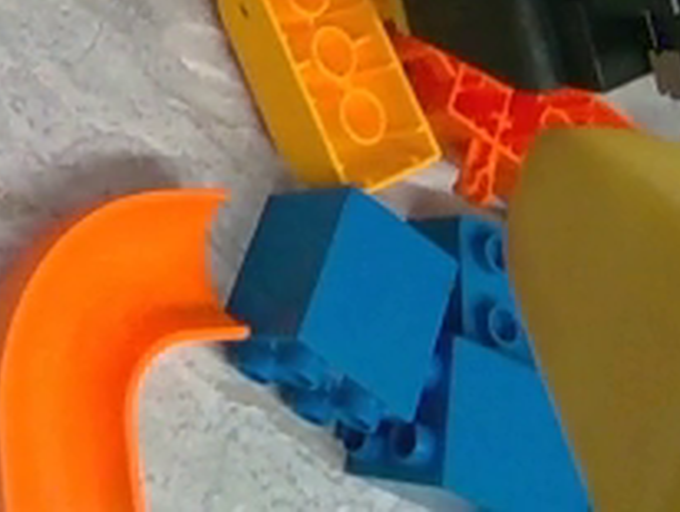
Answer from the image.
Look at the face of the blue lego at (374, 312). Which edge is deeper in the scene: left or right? right
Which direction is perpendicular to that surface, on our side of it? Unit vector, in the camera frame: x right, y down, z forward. (0.58, -0.09, -0.81)
